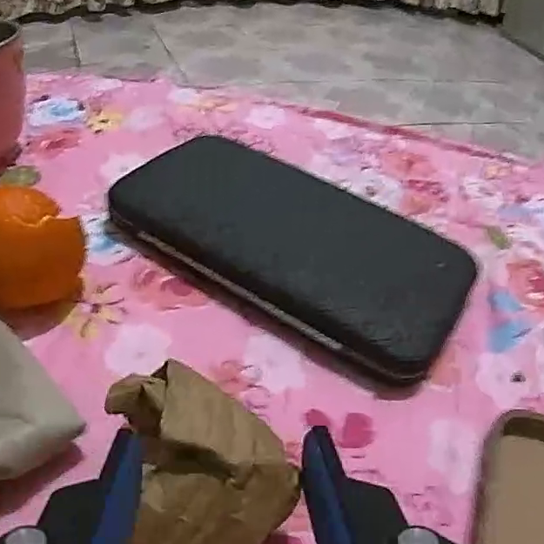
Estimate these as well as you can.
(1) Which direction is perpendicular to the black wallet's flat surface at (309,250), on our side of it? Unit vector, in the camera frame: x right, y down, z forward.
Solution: (0.08, -0.71, -0.69)
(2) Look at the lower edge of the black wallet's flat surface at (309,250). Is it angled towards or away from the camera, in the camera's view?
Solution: Towards
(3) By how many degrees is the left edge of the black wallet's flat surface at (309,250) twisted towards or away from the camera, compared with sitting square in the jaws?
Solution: 1° towards
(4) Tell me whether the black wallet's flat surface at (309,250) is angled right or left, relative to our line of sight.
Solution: Right
